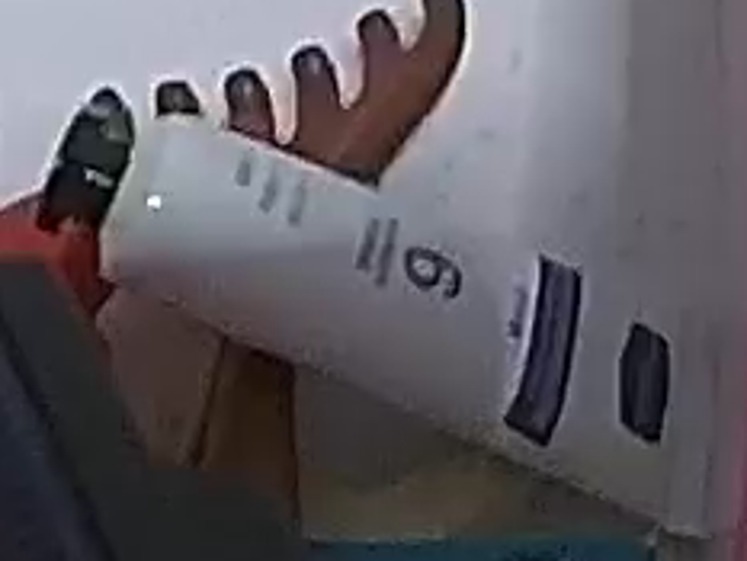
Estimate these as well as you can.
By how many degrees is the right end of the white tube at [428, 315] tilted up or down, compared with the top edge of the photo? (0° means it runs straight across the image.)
25° down

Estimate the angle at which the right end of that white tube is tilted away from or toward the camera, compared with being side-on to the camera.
18° away

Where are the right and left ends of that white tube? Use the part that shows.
[737, 457] and [117, 170]

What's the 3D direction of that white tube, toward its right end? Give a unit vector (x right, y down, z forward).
x=0.87, y=0.41, z=0.26

